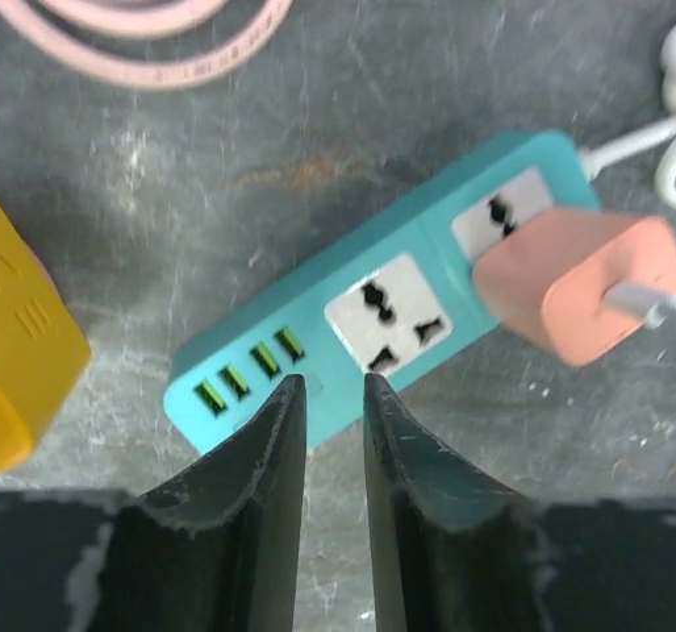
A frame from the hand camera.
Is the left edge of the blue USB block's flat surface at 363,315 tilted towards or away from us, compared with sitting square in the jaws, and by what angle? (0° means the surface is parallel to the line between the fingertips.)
Towards by 10°
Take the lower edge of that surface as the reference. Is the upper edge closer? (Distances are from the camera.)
Yes
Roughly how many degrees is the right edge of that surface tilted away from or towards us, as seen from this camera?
Away by 13°
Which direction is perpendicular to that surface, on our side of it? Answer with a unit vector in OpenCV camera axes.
(0.17, 0.31, -0.94)
